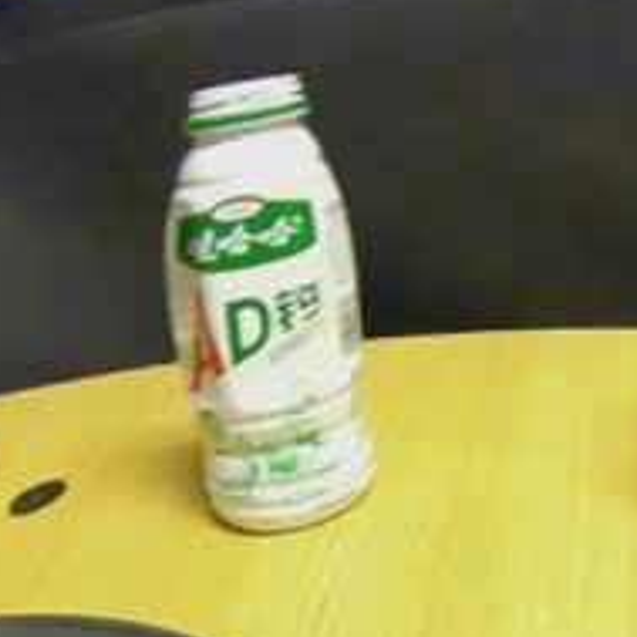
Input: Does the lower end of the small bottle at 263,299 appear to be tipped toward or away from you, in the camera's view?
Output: away from me
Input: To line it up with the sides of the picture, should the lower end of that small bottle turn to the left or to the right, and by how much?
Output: turn it 6° to the left
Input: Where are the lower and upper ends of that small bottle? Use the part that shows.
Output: 297,525 and 249,80
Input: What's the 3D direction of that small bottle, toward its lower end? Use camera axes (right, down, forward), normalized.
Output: x=0.13, y=0.97, z=0.19
